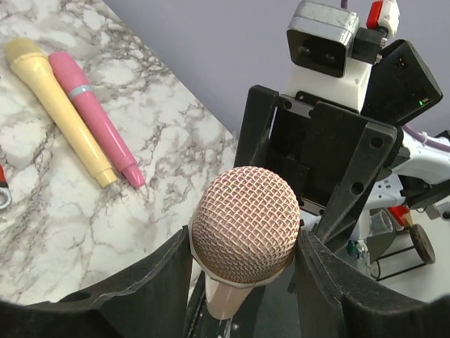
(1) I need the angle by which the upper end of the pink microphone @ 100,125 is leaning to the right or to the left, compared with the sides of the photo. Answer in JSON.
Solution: {"direction": "left", "degrees": 32}
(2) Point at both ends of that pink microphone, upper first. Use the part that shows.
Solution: 54,53 and 139,187
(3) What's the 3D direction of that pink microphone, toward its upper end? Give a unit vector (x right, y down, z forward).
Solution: x=-0.50, y=-0.86, z=-0.02
